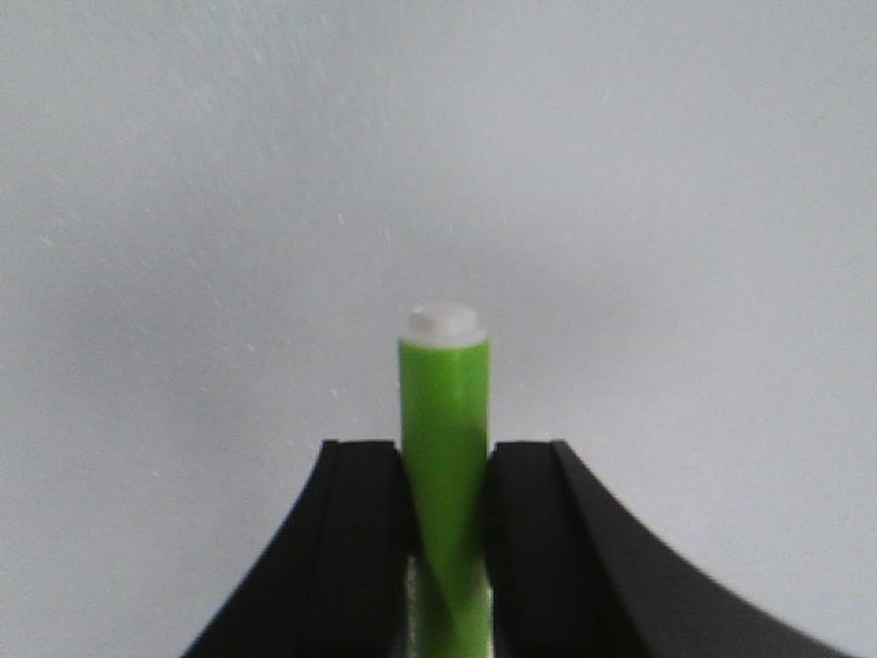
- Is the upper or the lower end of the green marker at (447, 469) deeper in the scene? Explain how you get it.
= Ends: upper (441, 304); lower (453, 657)
Axis, lower to upper (right, down, forward): (-0.04, -0.96, -0.27)
Result: lower
